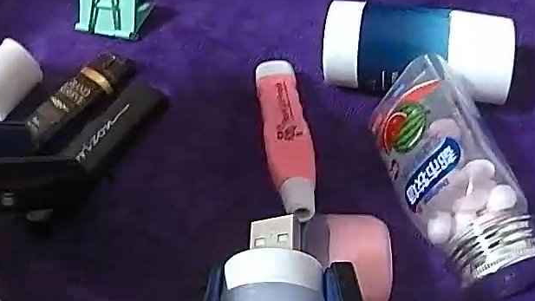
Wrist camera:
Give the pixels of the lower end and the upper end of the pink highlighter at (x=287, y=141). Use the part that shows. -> (x=303, y=222) and (x=270, y=60)
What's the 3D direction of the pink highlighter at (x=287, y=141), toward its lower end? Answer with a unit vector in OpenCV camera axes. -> (0.10, 0.64, -0.76)
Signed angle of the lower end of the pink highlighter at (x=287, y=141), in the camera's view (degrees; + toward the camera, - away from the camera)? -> 52
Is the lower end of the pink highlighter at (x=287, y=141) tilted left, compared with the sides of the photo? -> No.
